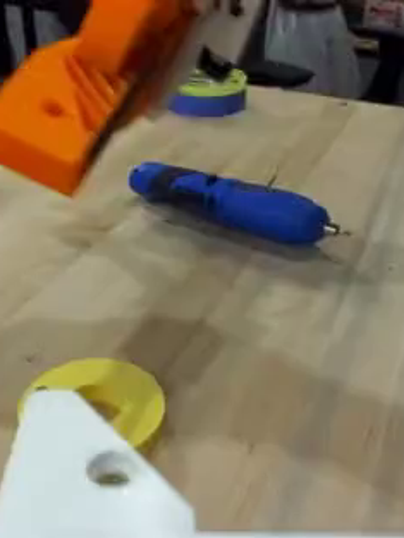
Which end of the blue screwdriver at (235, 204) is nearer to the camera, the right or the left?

The right end

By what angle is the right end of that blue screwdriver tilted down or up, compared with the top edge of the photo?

16° down

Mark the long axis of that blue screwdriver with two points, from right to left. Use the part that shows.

(342, 234) and (130, 174)

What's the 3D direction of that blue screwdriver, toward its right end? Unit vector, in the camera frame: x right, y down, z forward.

x=0.84, y=0.29, z=-0.45

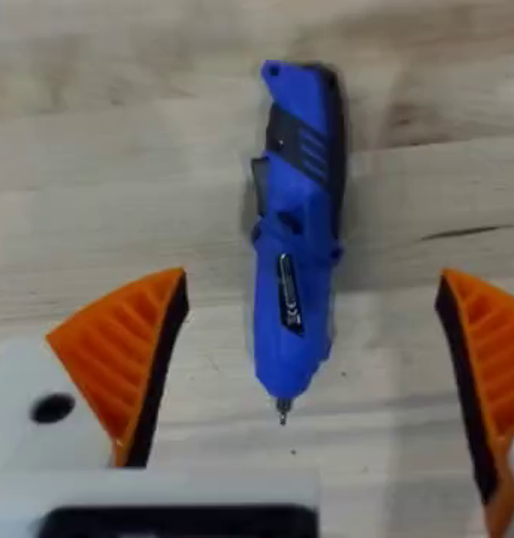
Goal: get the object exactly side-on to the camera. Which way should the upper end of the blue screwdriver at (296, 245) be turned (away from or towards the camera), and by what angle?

Turn it 7° away from the camera

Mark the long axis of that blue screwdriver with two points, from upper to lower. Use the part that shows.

(305, 63) and (287, 423)

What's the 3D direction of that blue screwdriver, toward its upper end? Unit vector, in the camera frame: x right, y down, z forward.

x=0.04, y=-0.99, z=-0.16

